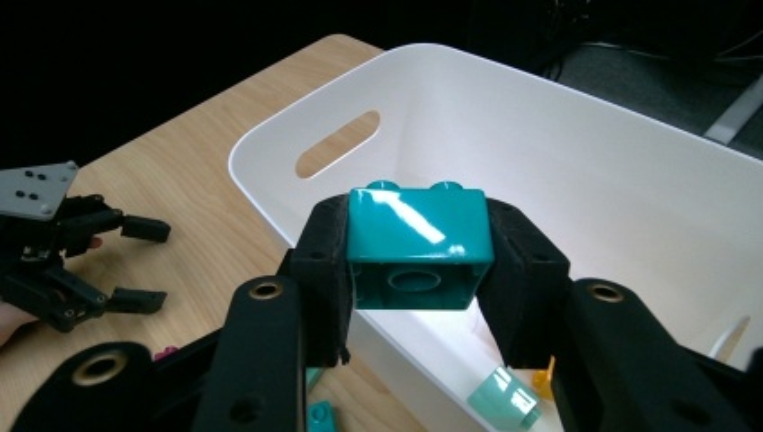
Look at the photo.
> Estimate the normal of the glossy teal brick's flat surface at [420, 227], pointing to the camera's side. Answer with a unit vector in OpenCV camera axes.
[-0.07, -0.45, -0.89]
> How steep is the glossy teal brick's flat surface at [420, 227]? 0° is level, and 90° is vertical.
13 deg
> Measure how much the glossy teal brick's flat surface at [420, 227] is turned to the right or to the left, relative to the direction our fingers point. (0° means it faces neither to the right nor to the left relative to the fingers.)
left by 7 deg
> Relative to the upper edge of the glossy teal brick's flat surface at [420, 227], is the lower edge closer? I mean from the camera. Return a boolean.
true
